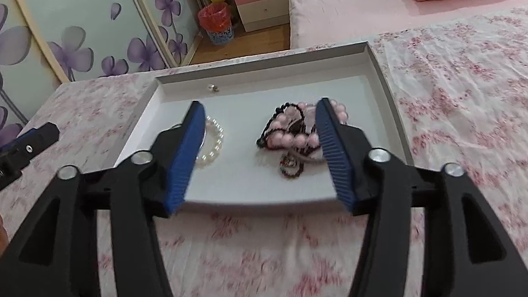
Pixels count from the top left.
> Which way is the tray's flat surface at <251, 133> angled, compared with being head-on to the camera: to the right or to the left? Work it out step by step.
Normal (right, down, forward): (-0.27, -0.57, -0.78)
Result: Left.
